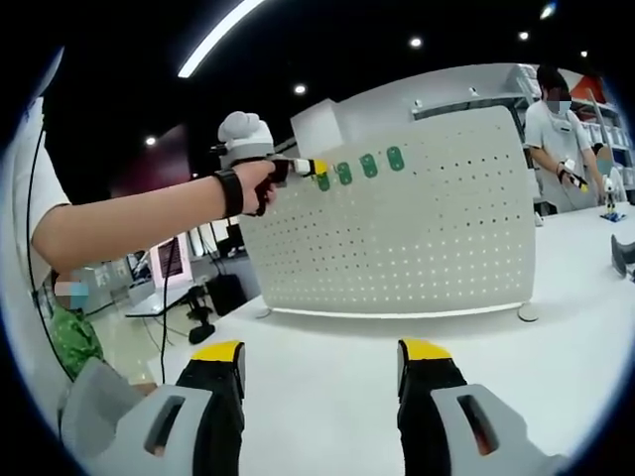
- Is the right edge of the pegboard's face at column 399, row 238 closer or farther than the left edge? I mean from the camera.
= Closer
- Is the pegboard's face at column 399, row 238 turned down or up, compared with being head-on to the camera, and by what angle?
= Down by 15°
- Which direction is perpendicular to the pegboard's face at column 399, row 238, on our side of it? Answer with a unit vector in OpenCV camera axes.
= x=-0.53, y=0.25, z=-0.81
